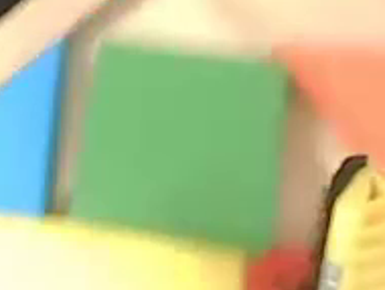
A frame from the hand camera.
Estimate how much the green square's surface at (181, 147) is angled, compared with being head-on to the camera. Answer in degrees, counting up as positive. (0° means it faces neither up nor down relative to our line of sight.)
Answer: 5
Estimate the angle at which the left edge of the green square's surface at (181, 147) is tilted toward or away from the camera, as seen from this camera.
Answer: 0°
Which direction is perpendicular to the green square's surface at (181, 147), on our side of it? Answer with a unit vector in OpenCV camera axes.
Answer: x=0.01, y=-0.08, z=-1.00
